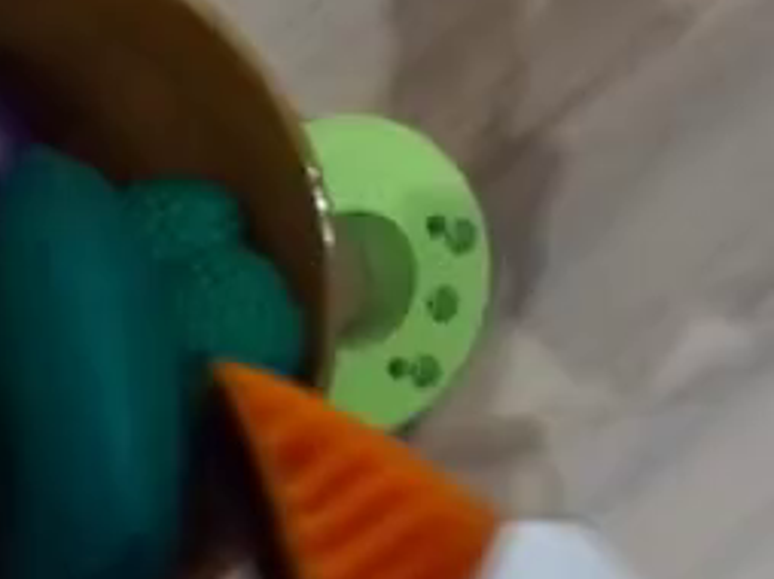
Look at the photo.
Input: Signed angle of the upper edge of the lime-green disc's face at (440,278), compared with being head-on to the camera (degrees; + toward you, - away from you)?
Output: 0
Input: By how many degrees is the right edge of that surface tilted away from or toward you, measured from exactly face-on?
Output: 40° away.
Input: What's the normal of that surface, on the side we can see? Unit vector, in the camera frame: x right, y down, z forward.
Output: (0.61, 0.00, -0.79)
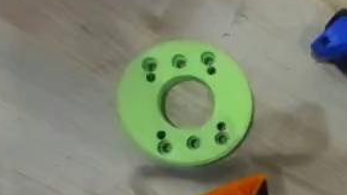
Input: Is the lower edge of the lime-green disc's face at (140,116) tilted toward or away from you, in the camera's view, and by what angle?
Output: 6° toward.
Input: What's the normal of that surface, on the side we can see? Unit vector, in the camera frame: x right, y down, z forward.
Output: (-0.13, -0.14, -0.98)
